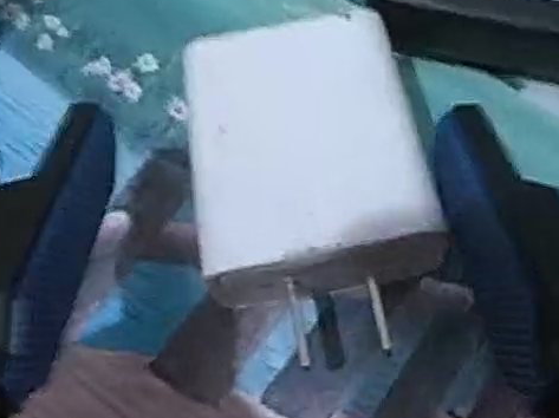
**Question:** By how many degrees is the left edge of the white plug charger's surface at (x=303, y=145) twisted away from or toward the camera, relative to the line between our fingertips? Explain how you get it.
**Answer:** Normal (right, down, forward): [-0.11, -0.38, -0.92]
Line between the fingertips: [1.00, 0.00, 0.01]
Result: 7 deg away

